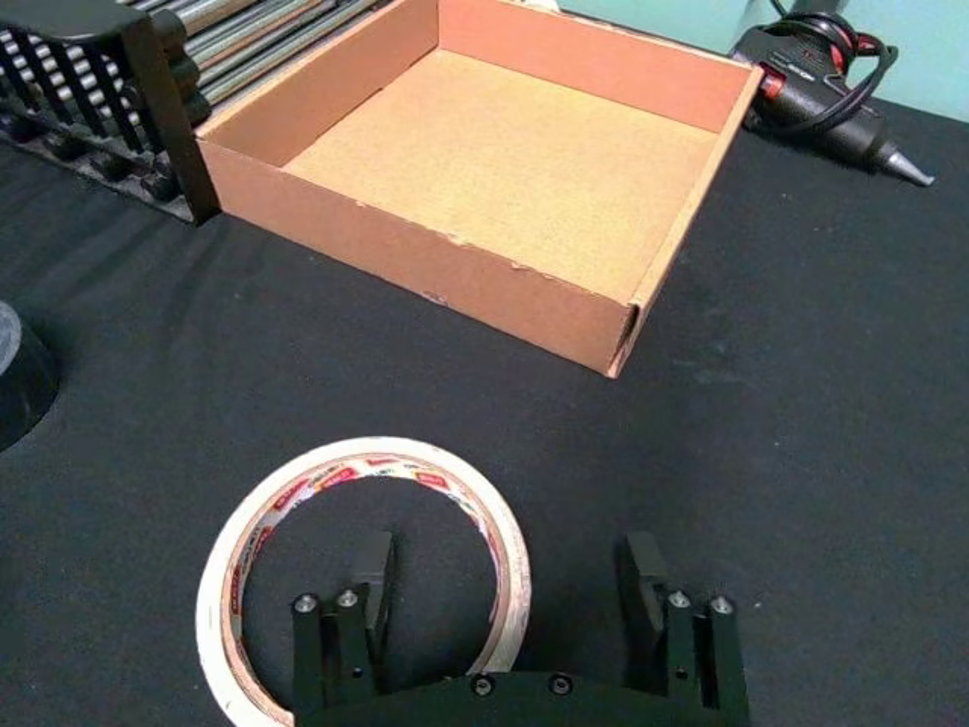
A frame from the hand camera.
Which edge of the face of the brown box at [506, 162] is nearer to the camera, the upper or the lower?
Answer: Lower.
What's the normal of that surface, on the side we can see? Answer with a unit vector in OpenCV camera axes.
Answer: x=0.04, y=-0.61, z=-0.79
